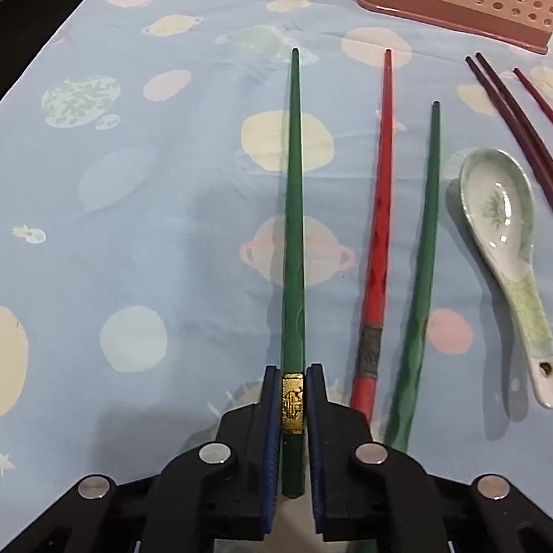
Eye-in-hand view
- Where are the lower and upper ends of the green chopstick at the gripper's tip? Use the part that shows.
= [292, 497] and [295, 49]
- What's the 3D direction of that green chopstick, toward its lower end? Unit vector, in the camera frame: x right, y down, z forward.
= x=-0.03, y=0.87, z=-0.49
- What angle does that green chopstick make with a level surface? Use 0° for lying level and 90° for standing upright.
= 2 degrees
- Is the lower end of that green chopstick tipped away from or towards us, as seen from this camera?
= Towards
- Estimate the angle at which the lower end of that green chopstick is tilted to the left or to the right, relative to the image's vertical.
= 0 degrees
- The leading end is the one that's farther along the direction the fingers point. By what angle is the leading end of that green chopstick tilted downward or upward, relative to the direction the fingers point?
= Up by 45 degrees
